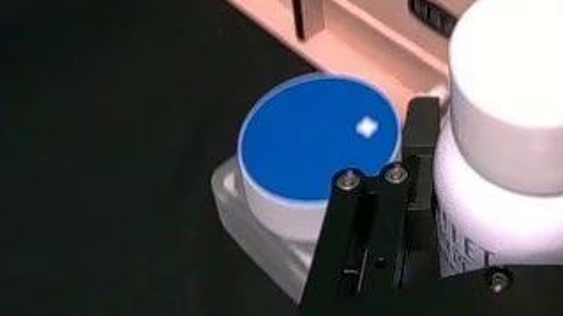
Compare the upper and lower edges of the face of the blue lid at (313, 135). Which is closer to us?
lower
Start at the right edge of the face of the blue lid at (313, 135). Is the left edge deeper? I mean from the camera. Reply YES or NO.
YES
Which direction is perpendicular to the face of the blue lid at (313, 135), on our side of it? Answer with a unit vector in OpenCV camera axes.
[-0.15, -0.59, -0.79]
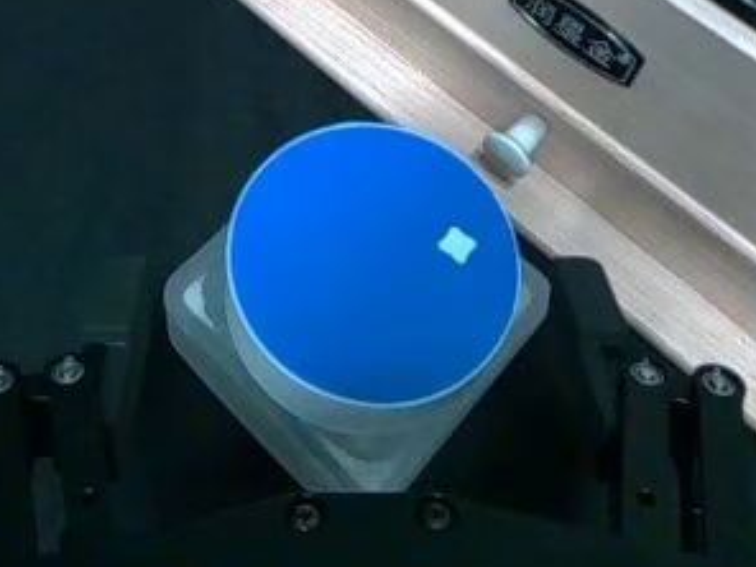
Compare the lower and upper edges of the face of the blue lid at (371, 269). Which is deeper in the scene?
upper
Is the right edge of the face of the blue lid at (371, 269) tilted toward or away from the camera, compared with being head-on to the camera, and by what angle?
away by 6 degrees
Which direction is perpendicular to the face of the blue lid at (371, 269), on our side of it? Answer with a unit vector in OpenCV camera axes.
[0.10, -0.35, -0.93]
